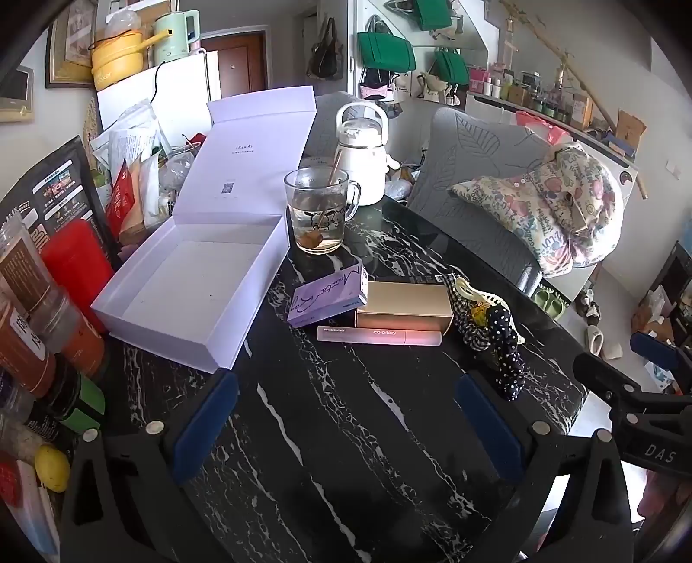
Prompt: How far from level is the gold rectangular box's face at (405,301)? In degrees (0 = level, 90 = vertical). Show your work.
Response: Normal (right, down, forward): (-0.01, -0.69, -0.73)
Up: (0.01, -0.73, -0.69)
Result: 3°.

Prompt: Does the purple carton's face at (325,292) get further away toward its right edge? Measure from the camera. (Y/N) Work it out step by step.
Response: Normal (right, down, forward): (-0.49, -0.65, -0.58)
Result: N

